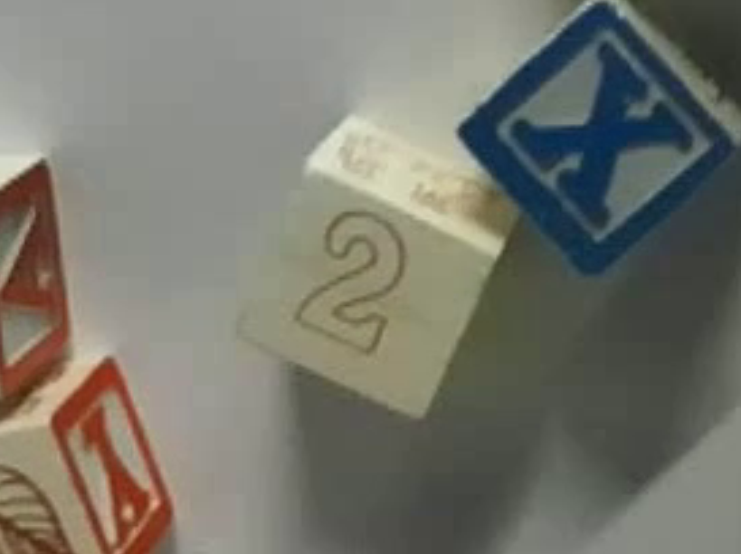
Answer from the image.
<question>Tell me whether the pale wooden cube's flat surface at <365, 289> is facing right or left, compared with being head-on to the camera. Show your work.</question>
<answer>Normal (right, down, forward): (-0.22, 0.31, -0.93)
Result: Left.</answer>
